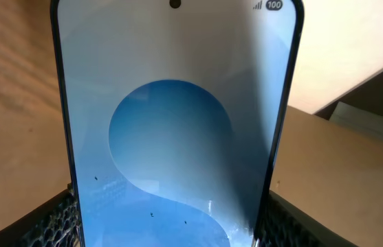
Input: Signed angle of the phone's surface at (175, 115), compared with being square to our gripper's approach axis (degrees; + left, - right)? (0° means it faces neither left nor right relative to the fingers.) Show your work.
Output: Normal (right, down, forward): [0.05, 0.31, -0.95]
Fingers: [-0.08, -0.44, 0.90]
Result: 2
